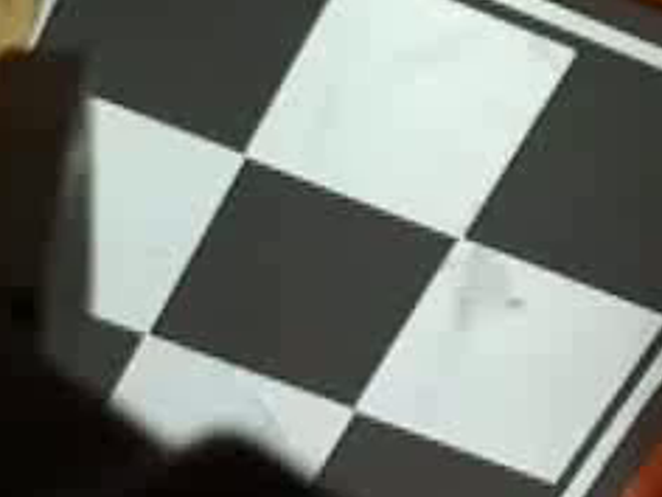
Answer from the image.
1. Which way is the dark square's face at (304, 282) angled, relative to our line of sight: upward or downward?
down
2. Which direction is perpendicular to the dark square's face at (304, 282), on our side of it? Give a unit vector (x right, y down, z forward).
[0.03, 0.57, -0.82]
